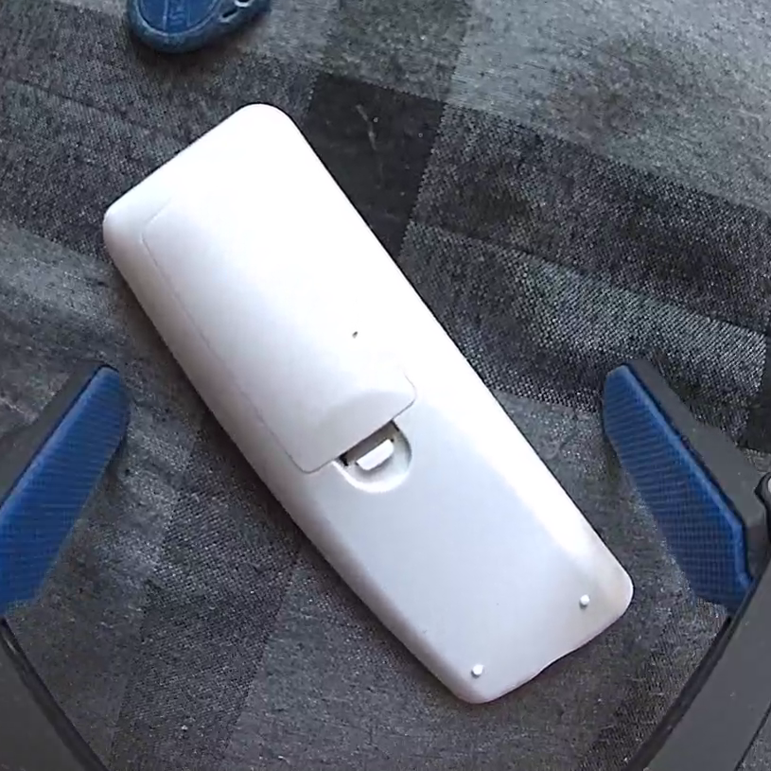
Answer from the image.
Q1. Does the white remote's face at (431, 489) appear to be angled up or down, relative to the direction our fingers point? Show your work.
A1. Normal (right, down, forward): [0.03, 0.17, -0.98]
Fingers: [-0.03, -0.55, 0.84]
Result: up

